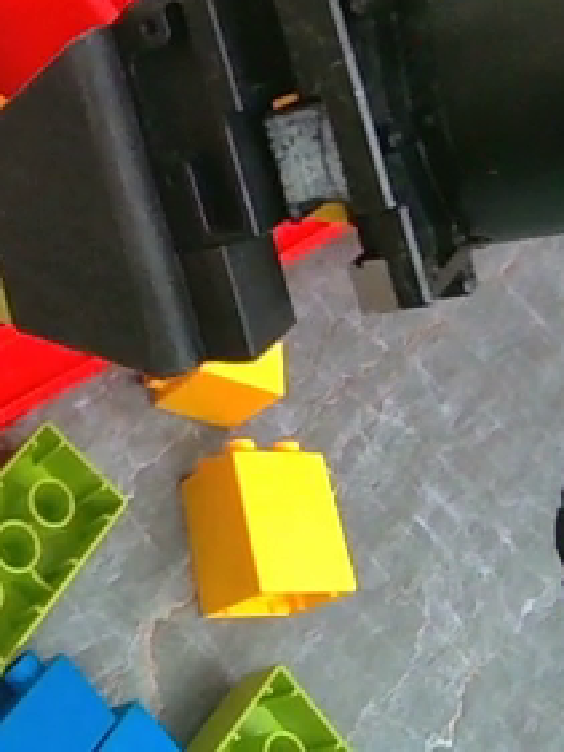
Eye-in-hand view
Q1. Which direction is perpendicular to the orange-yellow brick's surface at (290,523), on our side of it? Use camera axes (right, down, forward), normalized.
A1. [0.53, -0.39, -0.75]

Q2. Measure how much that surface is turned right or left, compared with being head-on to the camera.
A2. 34 deg right

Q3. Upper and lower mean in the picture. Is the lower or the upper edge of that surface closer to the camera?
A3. the lower edge

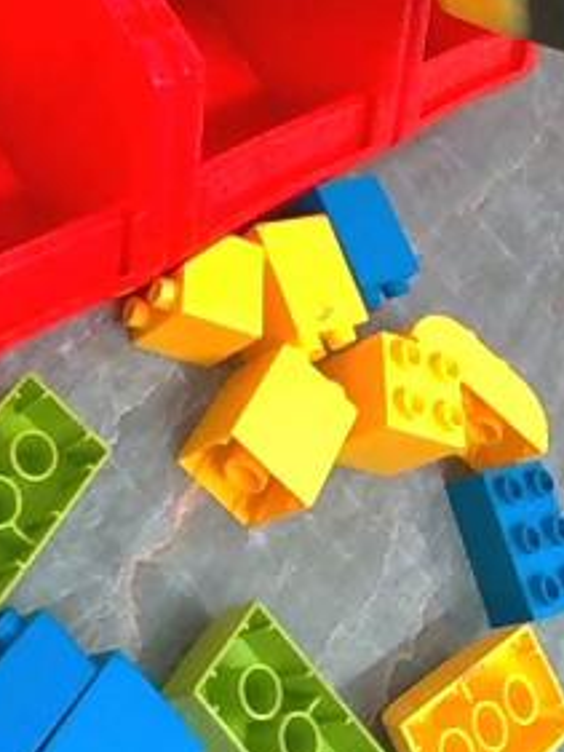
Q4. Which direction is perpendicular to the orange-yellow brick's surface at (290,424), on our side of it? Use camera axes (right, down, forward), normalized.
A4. [0.58, -0.32, -0.75]

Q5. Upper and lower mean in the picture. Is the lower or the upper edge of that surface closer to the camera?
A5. the lower edge

